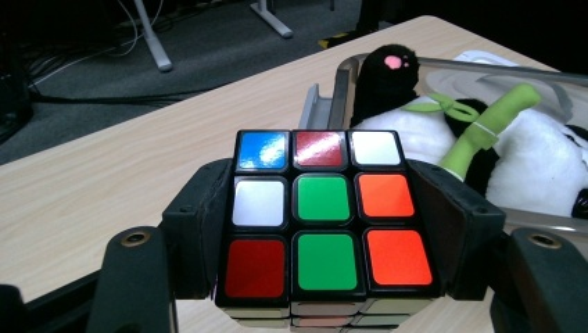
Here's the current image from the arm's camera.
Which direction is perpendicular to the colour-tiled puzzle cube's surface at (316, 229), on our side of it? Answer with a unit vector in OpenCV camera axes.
[0.00, -0.56, -0.83]
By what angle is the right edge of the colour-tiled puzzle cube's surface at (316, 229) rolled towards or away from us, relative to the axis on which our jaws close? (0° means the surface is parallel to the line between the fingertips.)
0 deg.
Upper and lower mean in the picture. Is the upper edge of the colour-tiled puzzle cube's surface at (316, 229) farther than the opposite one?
Yes.
